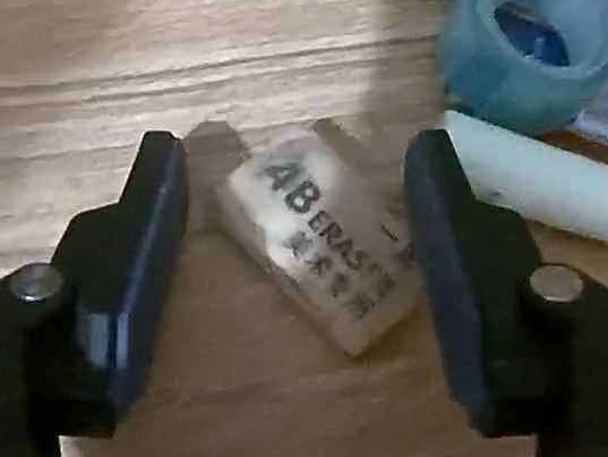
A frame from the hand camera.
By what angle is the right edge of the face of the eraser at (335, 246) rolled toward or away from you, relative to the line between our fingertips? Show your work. Normal (right, down, forward): [0.18, -0.18, -0.97]
Line between the fingertips: [1.00, 0.00, 0.02]
Result: 9 degrees away from me.
